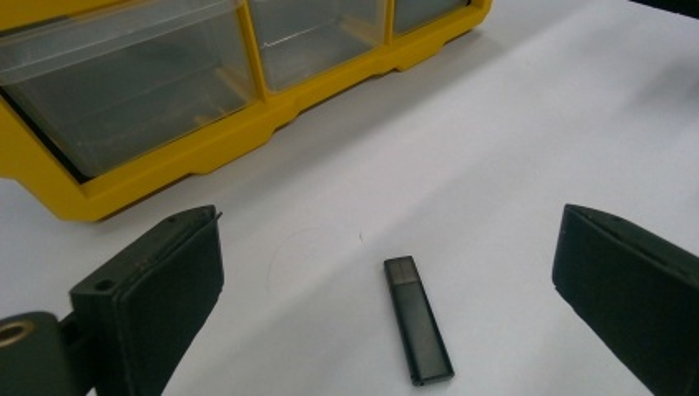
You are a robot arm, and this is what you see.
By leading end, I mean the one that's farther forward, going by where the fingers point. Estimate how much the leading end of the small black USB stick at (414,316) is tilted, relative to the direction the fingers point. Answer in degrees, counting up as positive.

32

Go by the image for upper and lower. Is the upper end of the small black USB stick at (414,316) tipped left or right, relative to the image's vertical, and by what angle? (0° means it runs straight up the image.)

Left by 18°.

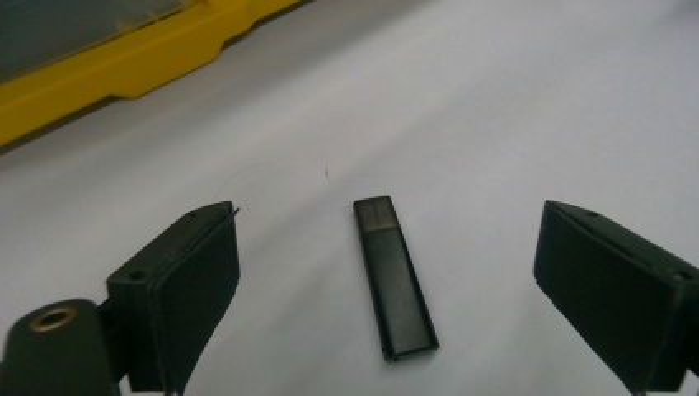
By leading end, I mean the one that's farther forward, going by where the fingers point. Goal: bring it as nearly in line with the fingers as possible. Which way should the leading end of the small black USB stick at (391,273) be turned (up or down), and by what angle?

Turn it down by 39°.

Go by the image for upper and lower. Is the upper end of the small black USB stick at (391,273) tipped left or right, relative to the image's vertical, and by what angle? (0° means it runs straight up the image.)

Left by 14°.

